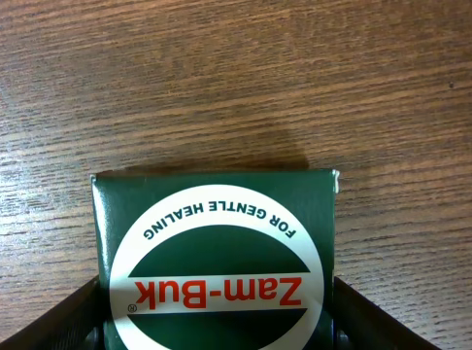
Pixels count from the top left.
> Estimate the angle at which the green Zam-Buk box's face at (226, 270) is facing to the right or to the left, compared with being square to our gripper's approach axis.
2° to the right
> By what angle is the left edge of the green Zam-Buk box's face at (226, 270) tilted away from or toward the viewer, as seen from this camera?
2° toward the viewer
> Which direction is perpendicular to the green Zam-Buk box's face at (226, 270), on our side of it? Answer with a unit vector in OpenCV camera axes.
[0.06, 0.02, -1.00]
